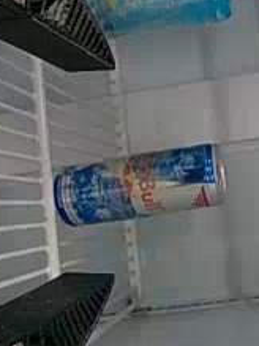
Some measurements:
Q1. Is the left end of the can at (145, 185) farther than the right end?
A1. yes

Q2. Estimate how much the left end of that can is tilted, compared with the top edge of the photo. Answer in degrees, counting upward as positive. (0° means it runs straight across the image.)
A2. -9

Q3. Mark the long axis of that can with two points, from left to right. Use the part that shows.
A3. (54, 199) and (225, 173)

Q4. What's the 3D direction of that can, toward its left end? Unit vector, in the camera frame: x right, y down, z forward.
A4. x=-0.93, y=0.15, z=0.35

